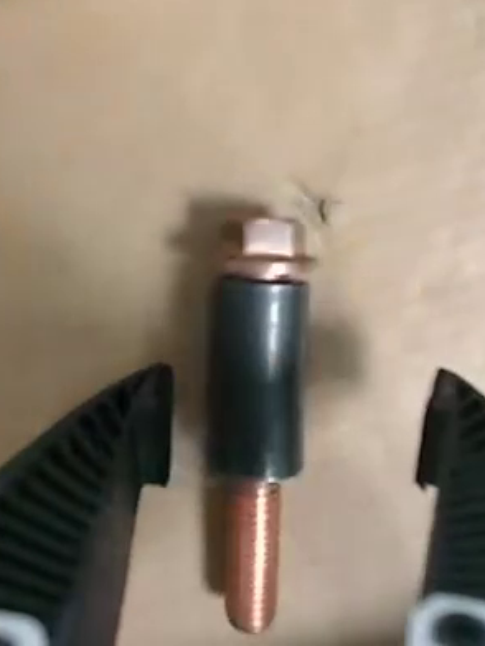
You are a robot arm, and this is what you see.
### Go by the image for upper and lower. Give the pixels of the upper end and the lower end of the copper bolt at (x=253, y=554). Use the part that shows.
(x=255, y=481) and (x=251, y=633)

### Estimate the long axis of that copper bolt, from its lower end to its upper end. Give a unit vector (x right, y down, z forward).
[0.03, -0.99, -0.17]

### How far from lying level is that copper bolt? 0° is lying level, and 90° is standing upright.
2 degrees

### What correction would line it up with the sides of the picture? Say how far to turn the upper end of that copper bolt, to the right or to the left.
Turn it left by 2 degrees

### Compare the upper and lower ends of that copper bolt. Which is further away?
Lower

